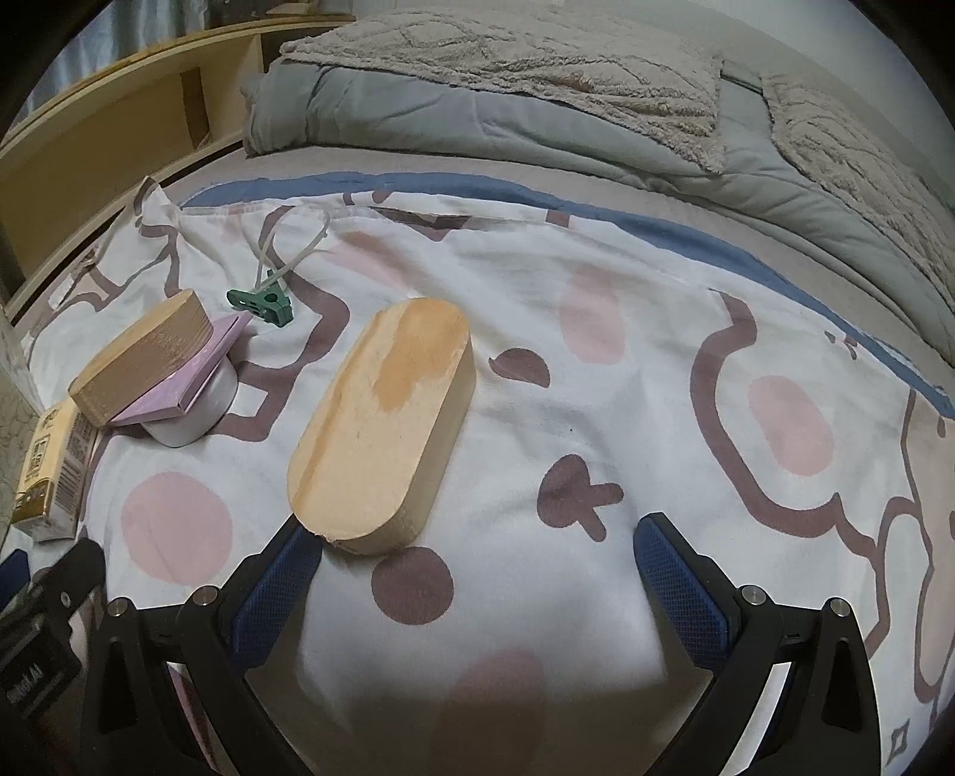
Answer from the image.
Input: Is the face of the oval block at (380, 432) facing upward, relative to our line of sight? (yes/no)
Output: Yes.
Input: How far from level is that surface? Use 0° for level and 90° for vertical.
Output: 6°.
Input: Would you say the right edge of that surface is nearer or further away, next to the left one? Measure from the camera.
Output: Nearer.
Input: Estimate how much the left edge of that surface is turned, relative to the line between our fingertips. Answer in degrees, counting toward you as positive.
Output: -4
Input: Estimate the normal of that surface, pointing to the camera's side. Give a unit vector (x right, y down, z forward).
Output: x=-0.08, y=-0.57, z=-0.82
